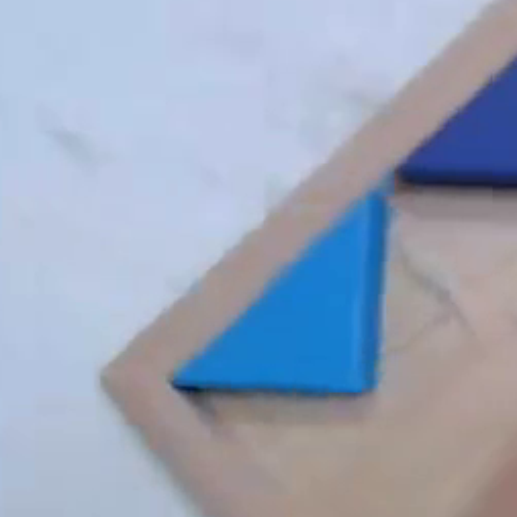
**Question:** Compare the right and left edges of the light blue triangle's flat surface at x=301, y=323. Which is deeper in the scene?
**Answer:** the left edge

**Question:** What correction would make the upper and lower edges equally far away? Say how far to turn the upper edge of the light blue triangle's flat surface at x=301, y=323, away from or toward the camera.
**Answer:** turn it toward the camera by 10 degrees

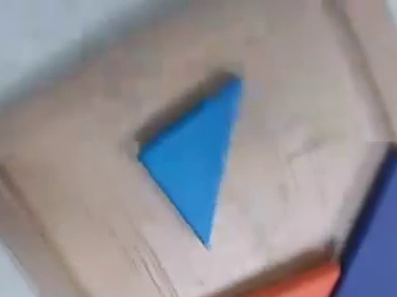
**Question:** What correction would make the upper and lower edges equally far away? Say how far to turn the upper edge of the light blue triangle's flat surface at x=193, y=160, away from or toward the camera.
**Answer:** turn it away from the camera by 11 degrees

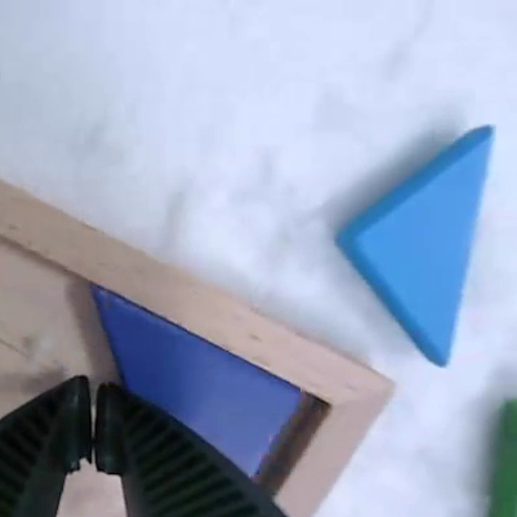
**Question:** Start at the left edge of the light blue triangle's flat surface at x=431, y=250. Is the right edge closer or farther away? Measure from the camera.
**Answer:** farther away

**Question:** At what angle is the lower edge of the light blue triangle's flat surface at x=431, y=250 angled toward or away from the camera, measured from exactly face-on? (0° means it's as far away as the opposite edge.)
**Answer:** away from the camera by 6 degrees

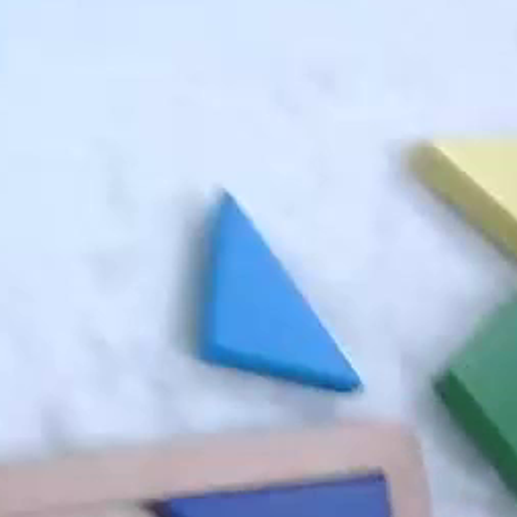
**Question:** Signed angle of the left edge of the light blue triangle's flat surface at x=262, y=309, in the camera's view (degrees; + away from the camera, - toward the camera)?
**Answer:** -21

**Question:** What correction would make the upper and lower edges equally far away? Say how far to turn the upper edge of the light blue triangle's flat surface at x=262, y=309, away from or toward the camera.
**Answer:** turn it toward the camera by 17 degrees

